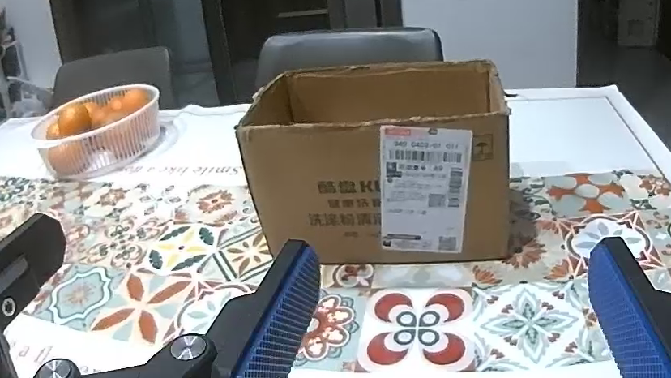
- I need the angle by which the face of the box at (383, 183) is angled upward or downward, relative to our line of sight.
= 33° down
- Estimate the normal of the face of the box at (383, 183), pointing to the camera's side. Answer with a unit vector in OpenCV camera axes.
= (-0.19, 0.54, -0.82)
